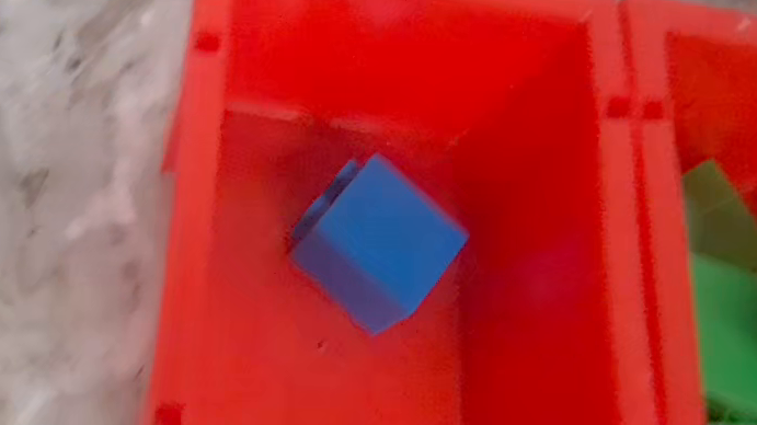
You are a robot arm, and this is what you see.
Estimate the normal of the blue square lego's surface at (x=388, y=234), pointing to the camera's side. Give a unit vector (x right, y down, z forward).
(0.33, -0.33, -0.88)
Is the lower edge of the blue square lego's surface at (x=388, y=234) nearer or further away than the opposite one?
nearer
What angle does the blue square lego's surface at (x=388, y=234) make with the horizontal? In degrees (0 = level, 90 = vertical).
2 deg
